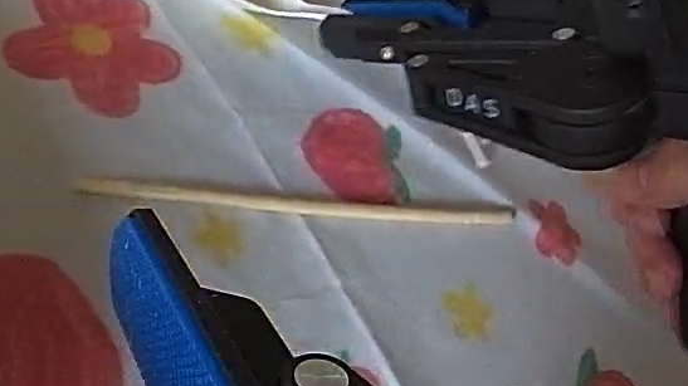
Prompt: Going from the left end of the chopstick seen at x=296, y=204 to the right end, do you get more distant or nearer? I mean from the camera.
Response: More distant.

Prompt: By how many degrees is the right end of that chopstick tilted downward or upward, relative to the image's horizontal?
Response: Down by 5 degrees.

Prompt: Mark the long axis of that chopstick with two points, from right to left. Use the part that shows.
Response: x=516, y=218 and x=73, y=181

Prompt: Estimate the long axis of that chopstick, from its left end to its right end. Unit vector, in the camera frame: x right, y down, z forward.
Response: x=0.85, y=0.09, z=0.52

